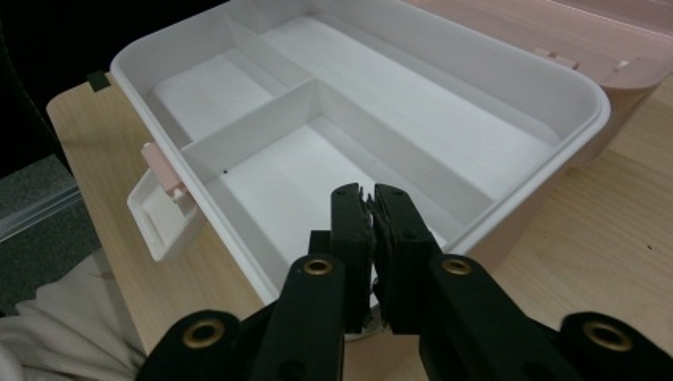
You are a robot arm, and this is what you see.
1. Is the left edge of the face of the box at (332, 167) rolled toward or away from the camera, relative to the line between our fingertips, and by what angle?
Away by 6 degrees.
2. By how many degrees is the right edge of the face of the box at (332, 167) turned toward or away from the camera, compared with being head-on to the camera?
Toward by 8 degrees.
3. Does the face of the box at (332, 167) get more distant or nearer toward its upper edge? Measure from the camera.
More distant.
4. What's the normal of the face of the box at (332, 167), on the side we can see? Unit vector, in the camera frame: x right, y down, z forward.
[-0.10, -0.61, -0.78]
